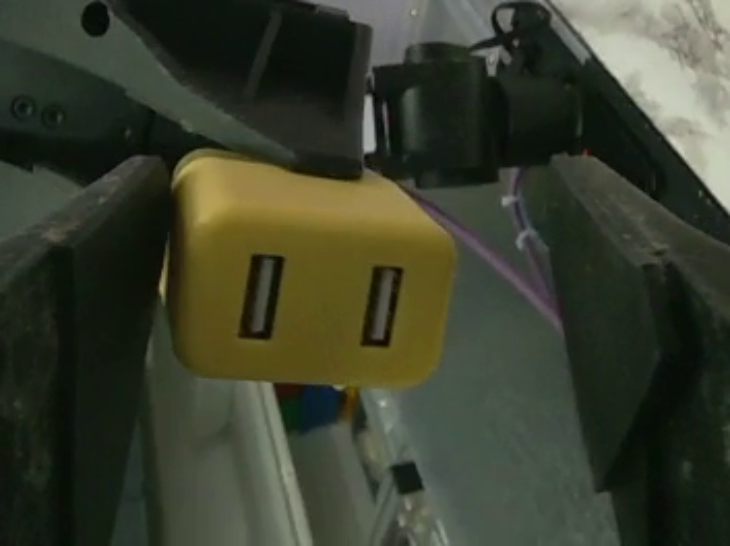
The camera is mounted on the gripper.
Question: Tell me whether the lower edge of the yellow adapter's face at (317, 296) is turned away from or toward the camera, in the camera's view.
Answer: away

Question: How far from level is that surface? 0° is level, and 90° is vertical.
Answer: 78°

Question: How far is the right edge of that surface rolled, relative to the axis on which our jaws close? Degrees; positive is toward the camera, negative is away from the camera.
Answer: -9

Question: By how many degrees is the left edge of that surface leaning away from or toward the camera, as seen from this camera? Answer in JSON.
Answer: {"direction": "toward", "degrees": 5}

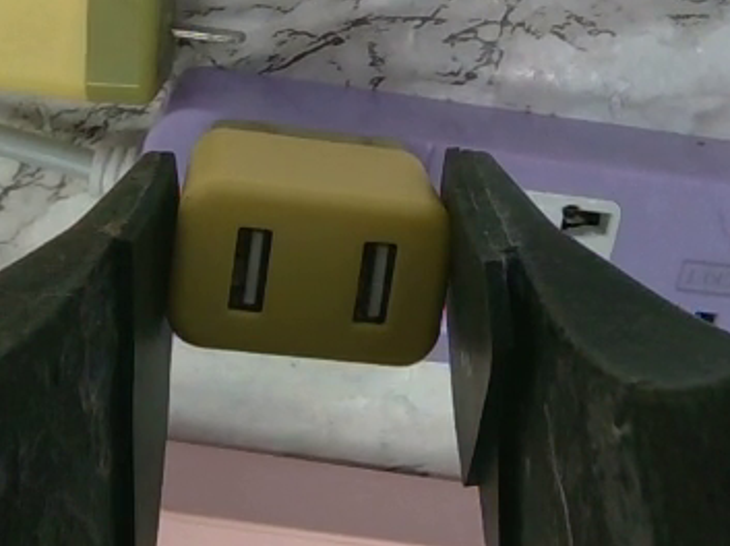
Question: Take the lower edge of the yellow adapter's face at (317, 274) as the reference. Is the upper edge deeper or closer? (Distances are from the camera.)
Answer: closer

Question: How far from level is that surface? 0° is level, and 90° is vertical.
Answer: 3°

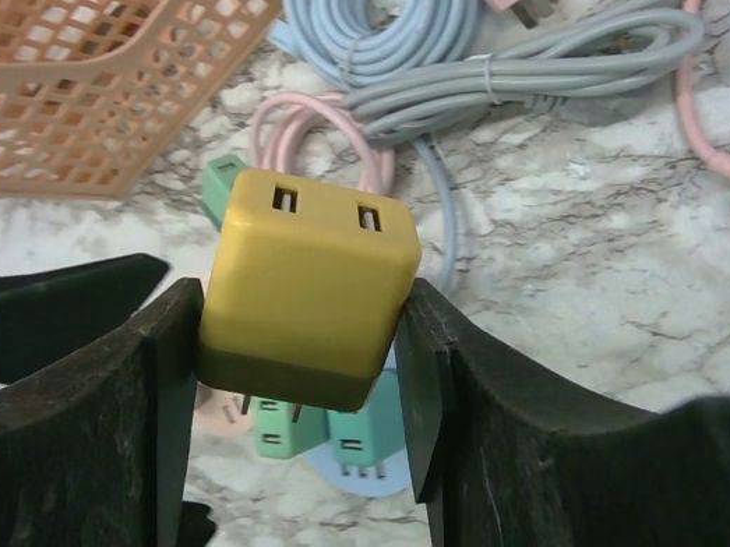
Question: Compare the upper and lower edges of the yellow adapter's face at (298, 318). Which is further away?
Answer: lower

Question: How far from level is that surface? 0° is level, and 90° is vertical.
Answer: 44°

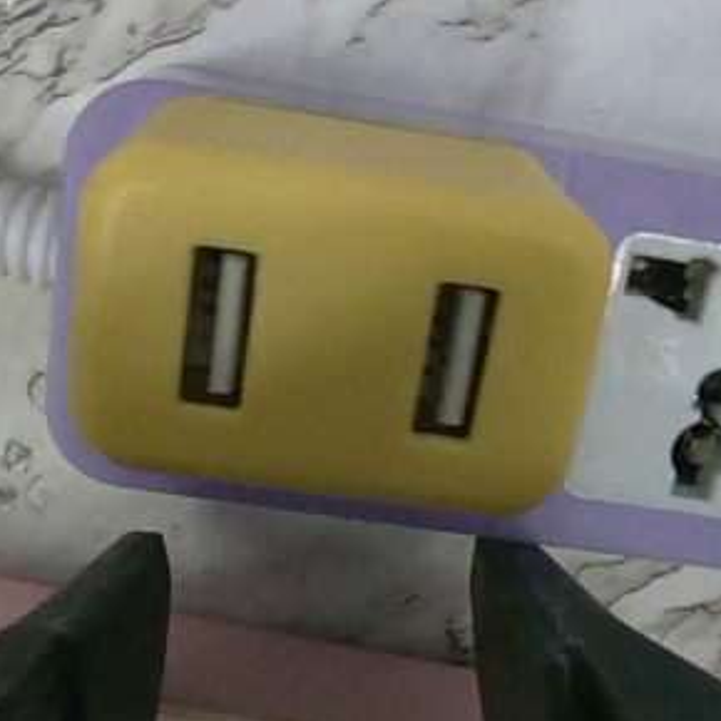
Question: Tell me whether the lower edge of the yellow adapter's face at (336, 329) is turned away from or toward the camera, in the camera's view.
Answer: away

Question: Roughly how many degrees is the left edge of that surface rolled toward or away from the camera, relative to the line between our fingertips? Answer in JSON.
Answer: {"direction": "toward", "degrees": 4}

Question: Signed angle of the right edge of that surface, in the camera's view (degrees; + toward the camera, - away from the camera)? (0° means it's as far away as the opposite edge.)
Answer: -3

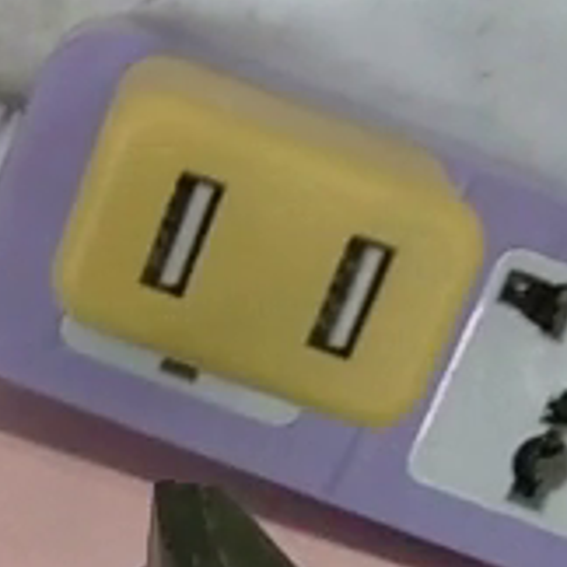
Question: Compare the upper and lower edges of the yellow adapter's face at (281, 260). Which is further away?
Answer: lower

